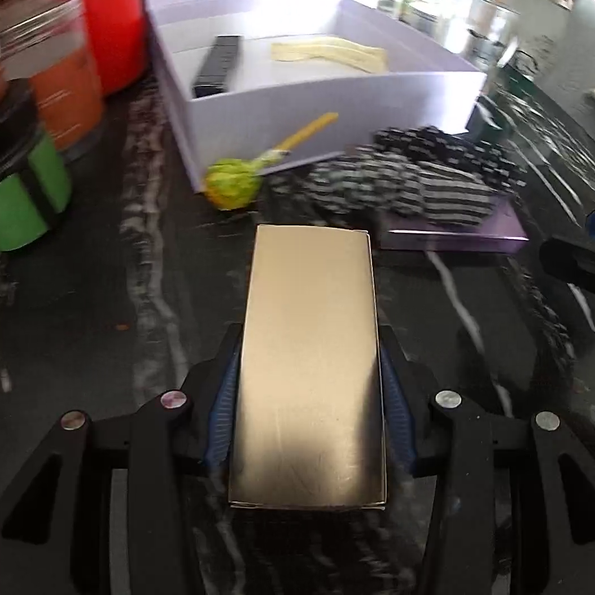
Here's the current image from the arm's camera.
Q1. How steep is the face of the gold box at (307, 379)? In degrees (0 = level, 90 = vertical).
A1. 2°.

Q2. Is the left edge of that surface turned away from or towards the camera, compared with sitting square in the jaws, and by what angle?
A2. 4° towards the camera.

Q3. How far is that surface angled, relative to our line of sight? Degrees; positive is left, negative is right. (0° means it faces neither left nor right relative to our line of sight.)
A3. -5

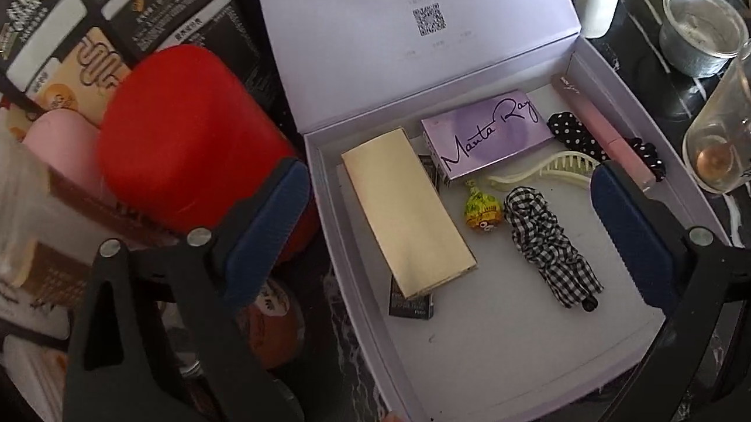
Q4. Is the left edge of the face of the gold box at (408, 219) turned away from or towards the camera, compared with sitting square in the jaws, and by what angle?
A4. 4° away from the camera.

